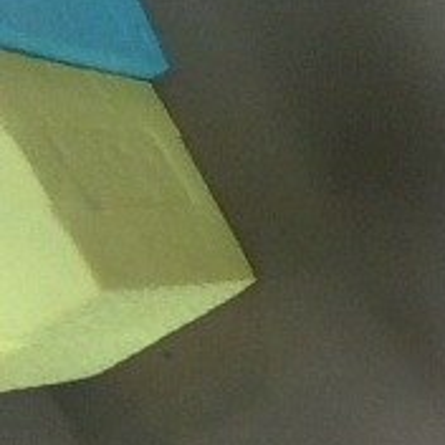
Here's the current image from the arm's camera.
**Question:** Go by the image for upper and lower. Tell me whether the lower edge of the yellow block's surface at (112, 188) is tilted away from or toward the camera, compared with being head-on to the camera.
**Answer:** Toward

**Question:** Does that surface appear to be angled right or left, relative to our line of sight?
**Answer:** Right

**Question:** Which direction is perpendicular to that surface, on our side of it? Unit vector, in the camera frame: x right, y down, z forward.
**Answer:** [0.69, -0.49, -0.54]

